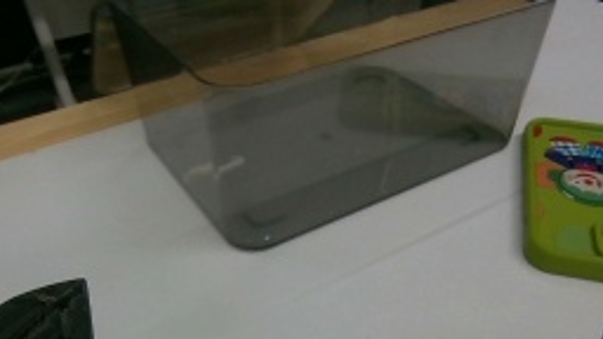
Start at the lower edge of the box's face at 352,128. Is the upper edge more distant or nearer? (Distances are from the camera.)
Nearer.

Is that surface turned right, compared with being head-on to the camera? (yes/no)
Yes.

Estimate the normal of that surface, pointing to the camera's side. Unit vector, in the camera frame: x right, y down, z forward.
[0.52, 0.47, -0.71]

